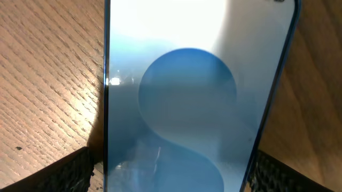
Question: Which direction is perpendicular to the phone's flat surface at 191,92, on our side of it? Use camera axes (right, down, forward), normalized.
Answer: (-0.01, 0.29, -0.96)

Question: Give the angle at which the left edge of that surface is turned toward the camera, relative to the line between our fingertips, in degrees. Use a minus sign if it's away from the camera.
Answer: 0

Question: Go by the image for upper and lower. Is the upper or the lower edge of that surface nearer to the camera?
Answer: Upper

